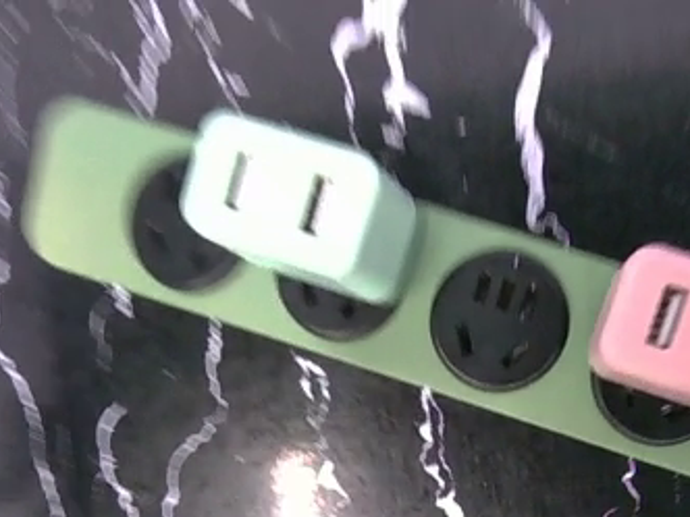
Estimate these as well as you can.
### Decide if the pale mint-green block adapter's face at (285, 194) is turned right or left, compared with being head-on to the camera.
Left.

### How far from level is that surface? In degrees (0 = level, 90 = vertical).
4 degrees.

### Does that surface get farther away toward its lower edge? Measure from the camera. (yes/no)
No.

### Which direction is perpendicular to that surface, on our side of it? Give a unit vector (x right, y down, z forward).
[-0.28, -0.18, -0.94]

